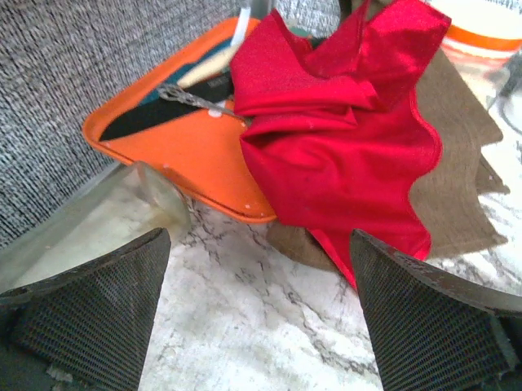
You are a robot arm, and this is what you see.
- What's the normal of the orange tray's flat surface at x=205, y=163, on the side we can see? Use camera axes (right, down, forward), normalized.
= (0.01, -0.59, -0.81)
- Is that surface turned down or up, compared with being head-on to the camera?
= up
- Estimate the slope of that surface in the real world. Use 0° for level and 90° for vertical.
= 3°
